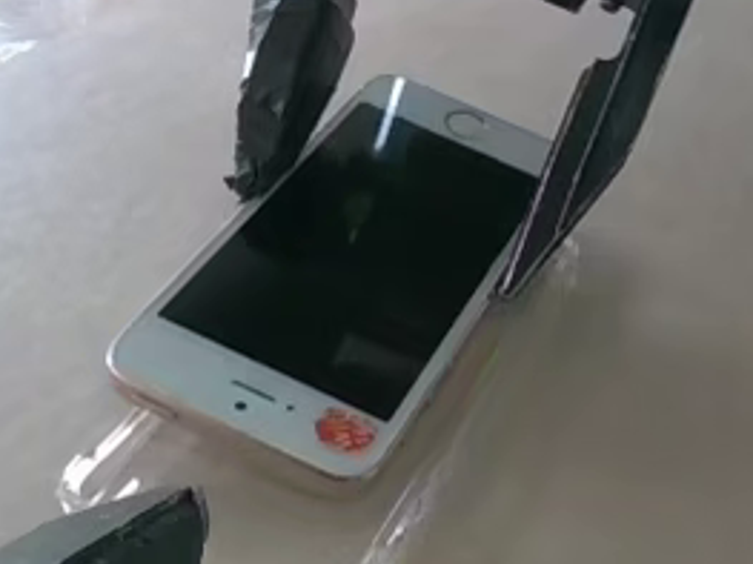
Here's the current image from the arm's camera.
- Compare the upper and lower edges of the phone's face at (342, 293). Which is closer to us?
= the lower edge
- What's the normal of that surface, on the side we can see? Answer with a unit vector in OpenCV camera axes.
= (0.02, -0.75, -0.66)
